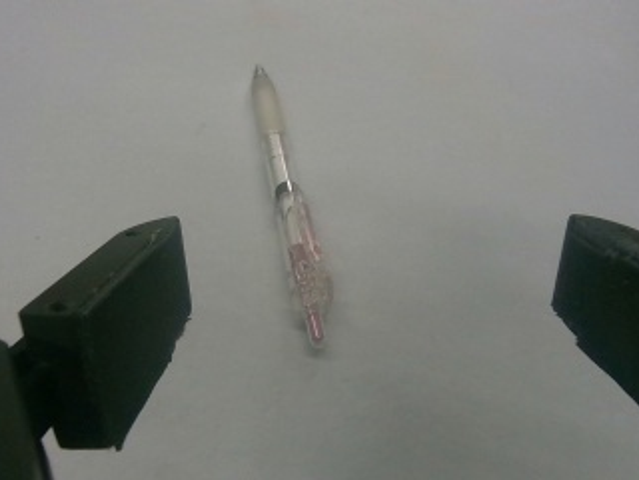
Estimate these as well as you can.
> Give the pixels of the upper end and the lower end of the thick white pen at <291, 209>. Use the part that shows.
<255, 67> and <326, 344>
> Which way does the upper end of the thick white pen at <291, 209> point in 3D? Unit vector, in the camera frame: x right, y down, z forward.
x=-0.23, y=-0.79, z=0.56
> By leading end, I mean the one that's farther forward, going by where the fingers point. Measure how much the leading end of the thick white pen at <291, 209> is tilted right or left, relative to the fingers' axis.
18 degrees left.
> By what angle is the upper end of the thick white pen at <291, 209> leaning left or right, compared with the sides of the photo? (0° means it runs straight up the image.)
14 degrees left.
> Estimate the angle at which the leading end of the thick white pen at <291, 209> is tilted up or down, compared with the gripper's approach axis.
37 degrees up.
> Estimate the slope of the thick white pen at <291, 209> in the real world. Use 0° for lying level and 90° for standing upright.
2 degrees.
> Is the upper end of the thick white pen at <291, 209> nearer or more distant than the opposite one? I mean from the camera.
More distant.
